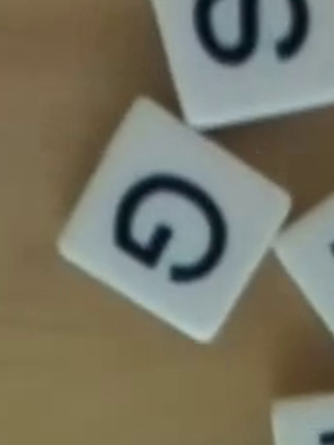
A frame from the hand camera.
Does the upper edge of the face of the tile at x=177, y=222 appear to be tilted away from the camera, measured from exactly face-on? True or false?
False.
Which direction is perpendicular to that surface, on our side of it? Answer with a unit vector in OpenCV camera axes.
x=-0.10, y=0.17, z=-0.98
